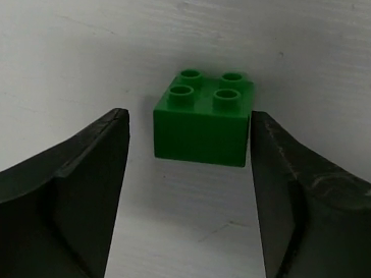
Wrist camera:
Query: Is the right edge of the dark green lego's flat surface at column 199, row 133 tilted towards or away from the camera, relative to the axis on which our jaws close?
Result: towards
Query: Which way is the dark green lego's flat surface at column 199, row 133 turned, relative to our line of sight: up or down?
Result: down
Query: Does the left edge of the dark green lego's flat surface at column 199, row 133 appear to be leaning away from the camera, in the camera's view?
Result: yes
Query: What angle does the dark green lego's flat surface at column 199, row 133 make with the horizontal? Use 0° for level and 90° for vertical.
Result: 1 deg
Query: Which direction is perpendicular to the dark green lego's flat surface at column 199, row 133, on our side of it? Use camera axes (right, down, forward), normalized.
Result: [-0.21, 0.47, -0.86]
